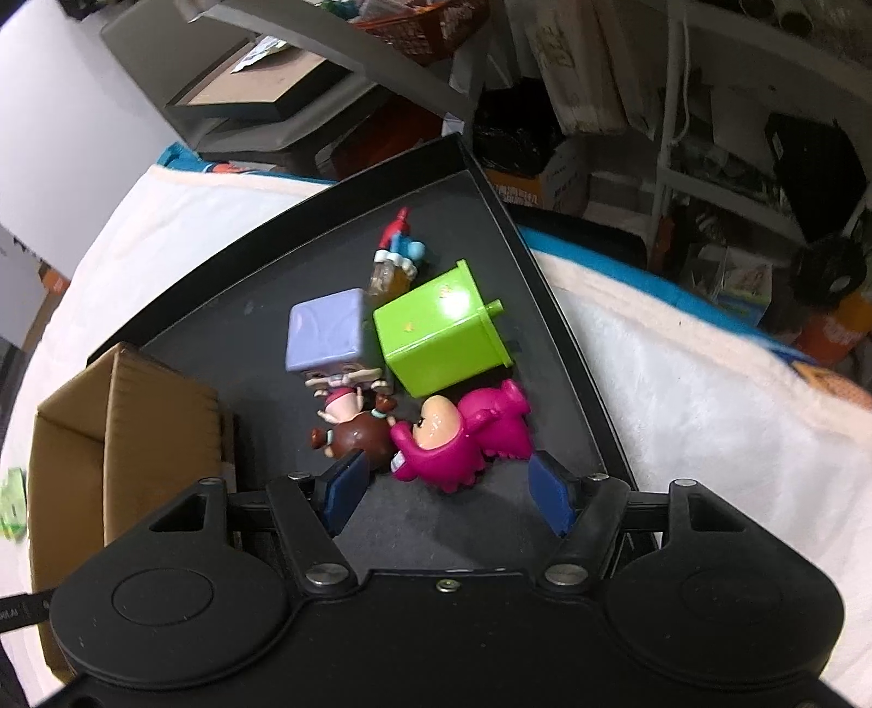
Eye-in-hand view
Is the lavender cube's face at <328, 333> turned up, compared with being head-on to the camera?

yes

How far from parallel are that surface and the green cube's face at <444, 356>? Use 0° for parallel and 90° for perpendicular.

58°

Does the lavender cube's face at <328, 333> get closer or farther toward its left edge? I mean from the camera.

farther

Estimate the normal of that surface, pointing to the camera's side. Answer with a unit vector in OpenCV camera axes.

[-0.28, -0.34, -0.90]

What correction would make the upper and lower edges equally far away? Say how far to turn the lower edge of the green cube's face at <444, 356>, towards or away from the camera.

turn it 35° towards the camera

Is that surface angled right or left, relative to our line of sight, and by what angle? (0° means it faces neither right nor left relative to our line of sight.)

3° right

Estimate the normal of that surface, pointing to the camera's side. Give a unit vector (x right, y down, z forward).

[0.02, 0.57, -0.82]

